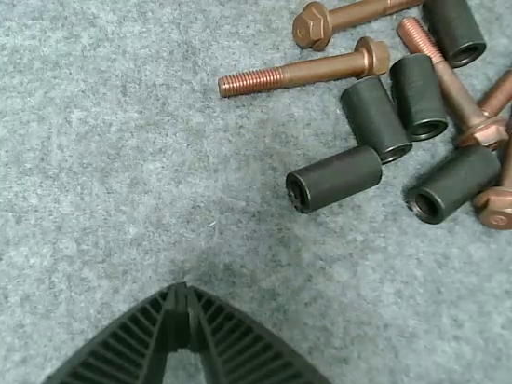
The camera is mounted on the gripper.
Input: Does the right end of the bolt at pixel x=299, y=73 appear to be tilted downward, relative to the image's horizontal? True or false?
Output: false
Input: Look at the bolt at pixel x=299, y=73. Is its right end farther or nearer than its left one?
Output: farther
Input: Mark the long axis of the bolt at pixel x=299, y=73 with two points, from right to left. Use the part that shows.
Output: x=389, y=57 and x=218, y=88
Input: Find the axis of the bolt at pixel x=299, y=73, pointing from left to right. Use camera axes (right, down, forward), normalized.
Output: (0.97, -0.18, 0.16)
